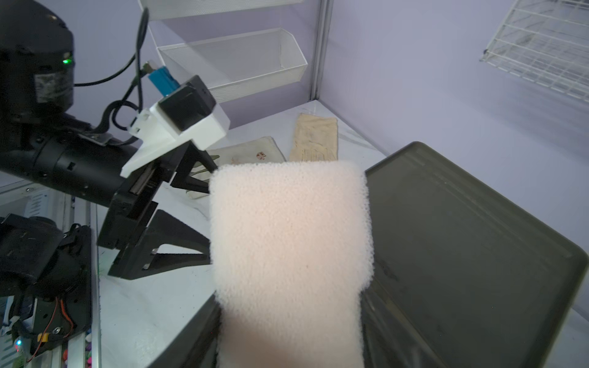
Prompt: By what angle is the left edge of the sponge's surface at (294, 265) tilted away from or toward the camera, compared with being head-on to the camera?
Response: 6° toward

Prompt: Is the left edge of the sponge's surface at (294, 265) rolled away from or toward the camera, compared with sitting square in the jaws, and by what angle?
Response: 5° toward

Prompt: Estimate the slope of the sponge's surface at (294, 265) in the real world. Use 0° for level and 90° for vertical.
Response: 34°

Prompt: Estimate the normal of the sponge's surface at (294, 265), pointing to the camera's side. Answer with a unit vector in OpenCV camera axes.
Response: (0.10, -0.12, -0.99)

